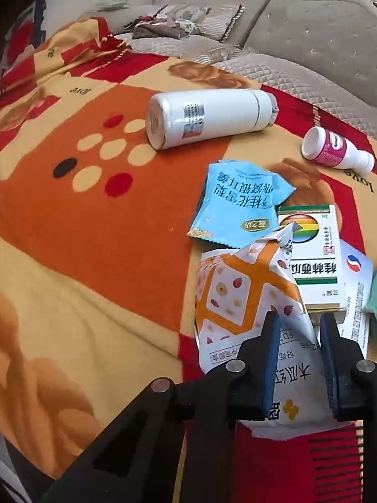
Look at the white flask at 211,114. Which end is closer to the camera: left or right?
Left.
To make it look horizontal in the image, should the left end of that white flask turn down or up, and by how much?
Turn it 8 degrees up.
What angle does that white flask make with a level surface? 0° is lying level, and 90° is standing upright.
0 degrees.
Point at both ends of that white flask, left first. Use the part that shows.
145,127 and 278,109
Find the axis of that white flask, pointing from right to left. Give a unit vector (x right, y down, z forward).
(-0.84, 0.43, -0.34)
